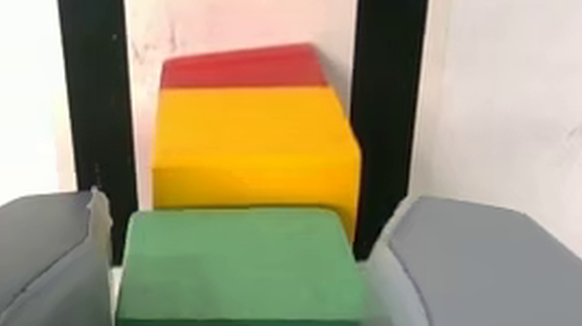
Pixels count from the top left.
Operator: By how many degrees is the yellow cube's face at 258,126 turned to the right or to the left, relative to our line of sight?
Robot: right by 4°
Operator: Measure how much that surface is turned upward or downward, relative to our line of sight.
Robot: up by 69°
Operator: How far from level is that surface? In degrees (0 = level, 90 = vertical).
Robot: 90°
